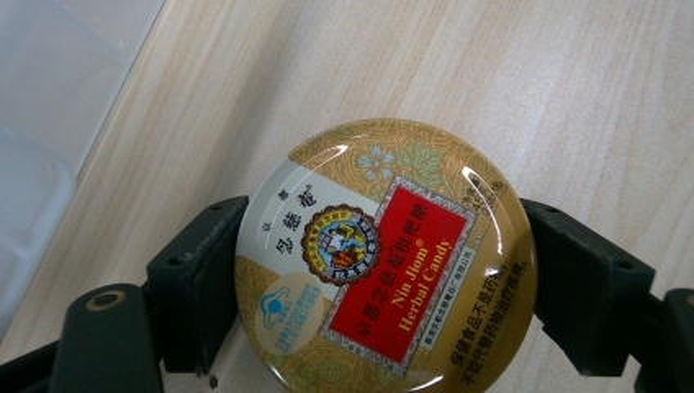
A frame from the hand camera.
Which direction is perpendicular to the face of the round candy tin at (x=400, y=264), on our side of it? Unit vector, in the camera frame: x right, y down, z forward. (-0.03, -0.03, -1.00)
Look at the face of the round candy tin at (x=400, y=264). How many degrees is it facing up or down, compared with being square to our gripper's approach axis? Up by 19°
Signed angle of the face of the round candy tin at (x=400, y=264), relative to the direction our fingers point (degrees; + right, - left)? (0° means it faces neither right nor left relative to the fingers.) -2
